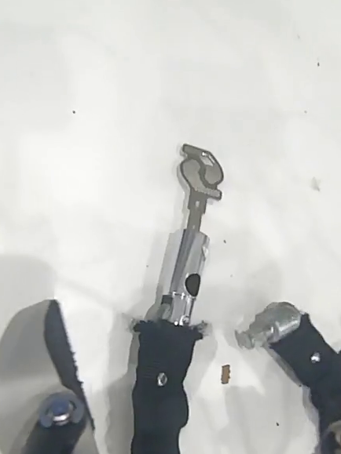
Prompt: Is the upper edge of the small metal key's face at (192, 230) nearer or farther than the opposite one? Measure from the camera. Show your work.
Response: Normal (right, down, forward): (0.39, -0.36, -0.85)
Result: Farther.

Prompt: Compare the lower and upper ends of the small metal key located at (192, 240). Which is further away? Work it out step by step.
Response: Ends: upper (210, 148); lower (175, 324)
Axis, lower to upper (right, down, forward): (0.20, -0.87, 0.46)
Result: The upper end.

